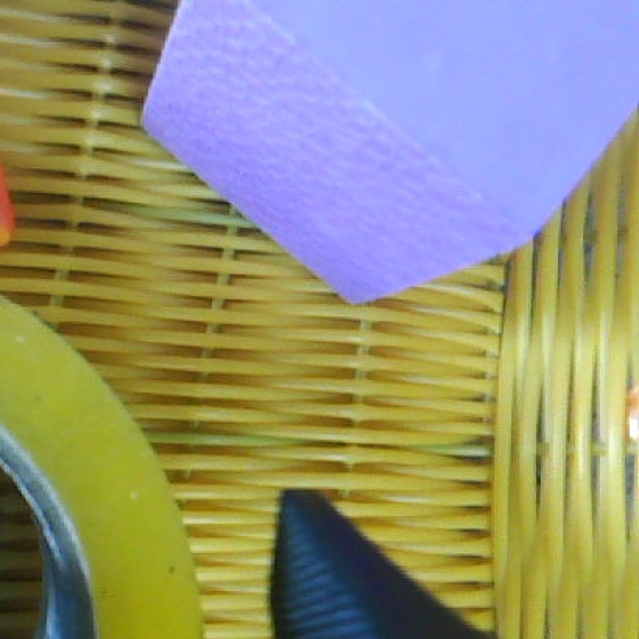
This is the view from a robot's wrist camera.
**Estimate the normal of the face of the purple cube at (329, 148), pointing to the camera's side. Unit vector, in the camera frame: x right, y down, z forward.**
(-0.56, 0.75, -0.34)

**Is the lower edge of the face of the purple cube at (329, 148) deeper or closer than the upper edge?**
deeper

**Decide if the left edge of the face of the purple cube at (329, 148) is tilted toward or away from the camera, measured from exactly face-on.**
away from the camera

